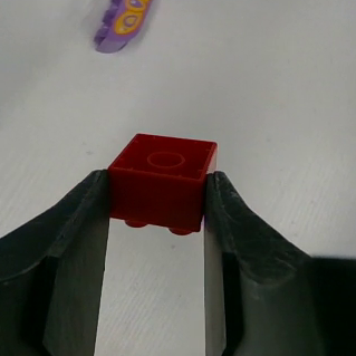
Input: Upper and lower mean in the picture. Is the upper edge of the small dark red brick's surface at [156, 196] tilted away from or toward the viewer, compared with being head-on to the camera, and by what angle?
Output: toward by 31 deg
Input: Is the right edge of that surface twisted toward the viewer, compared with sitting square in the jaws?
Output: yes
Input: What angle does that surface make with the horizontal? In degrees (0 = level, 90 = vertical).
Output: 43 deg
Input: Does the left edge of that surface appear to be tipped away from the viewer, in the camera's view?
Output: yes
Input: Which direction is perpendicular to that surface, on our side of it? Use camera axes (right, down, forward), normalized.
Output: (-0.18, 0.47, -0.87)
